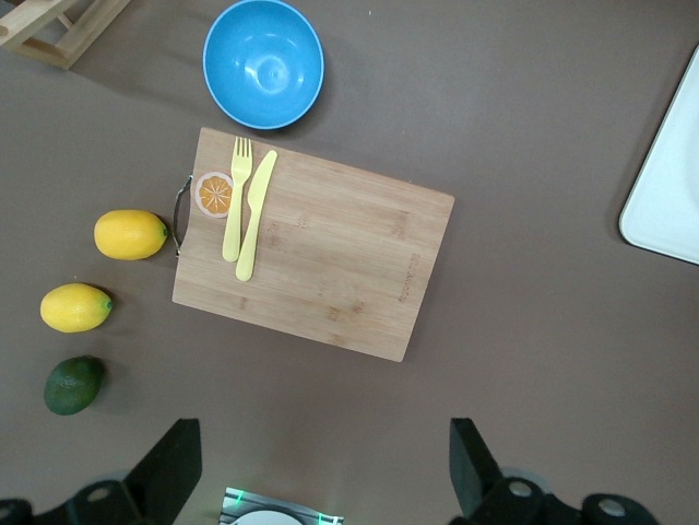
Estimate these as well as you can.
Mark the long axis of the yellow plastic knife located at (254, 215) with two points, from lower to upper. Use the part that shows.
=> (243, 280) and (266, 148)
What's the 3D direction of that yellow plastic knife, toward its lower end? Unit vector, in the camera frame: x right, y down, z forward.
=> x=-0.22, y=0.95, z=0.22
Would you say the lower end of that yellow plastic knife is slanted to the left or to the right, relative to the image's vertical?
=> to the left
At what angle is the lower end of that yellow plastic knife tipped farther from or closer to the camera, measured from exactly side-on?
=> farther from the camera by 9°
